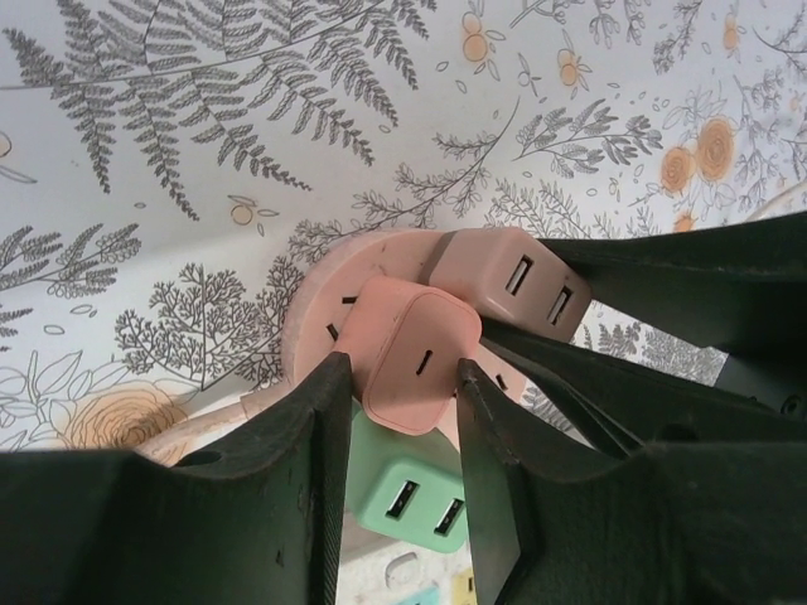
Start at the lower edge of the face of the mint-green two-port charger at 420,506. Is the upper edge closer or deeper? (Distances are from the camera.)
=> Closer.
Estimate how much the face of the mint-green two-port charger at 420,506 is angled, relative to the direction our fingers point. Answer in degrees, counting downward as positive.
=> -34
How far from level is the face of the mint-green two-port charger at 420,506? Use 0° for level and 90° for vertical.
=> 12°.
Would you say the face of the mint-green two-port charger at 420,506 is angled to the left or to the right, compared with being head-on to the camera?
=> Right.
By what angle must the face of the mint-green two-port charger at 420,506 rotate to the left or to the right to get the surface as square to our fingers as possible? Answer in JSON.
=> {"turn": "left", "degrees": 22}
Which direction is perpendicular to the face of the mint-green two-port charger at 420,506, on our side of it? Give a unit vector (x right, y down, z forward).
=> x=0.31, y=0.25, z=-0.92
